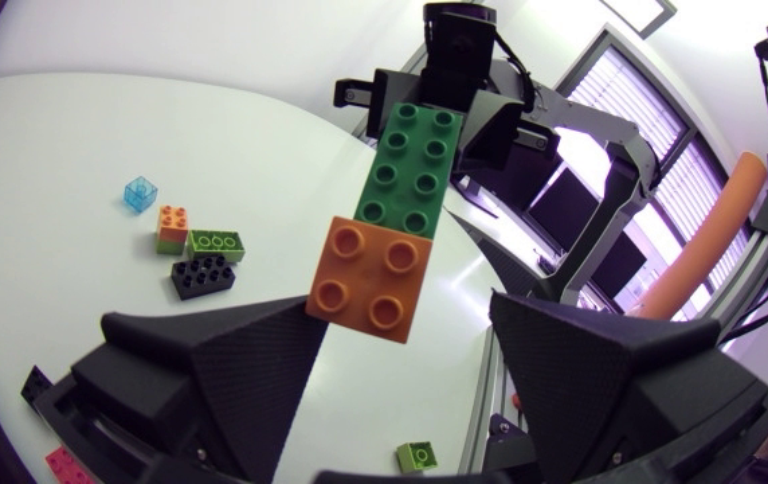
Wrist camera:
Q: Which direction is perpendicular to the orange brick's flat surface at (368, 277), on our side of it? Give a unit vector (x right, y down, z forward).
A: (-0.15, -0.15, -0.98)
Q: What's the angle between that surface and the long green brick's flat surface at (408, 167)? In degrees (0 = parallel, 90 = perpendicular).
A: 6°
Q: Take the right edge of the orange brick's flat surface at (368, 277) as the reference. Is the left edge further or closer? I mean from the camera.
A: further
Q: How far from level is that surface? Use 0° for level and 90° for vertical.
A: 64°
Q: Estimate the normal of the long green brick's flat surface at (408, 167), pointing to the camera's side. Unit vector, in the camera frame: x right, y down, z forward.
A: (-0.11, -0.25, -0.96)
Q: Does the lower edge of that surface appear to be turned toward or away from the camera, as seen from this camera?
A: toward
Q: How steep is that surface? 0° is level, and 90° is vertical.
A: 58°
